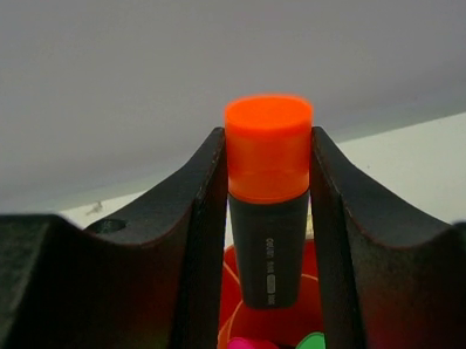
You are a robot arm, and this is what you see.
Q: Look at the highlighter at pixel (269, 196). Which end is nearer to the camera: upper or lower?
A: upper
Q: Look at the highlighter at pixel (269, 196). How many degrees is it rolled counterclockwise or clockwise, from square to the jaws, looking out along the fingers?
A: 0°
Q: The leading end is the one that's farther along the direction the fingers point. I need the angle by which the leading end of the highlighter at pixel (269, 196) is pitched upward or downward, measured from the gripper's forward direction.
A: 64° up
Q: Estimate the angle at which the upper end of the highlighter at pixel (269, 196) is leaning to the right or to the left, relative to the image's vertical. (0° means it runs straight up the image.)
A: 0°
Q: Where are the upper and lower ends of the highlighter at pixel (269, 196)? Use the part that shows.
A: (270, 95) and (269, 308)
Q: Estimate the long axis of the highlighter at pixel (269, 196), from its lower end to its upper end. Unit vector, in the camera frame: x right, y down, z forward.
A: x=-0.04, y=-0.80, z=-0.60
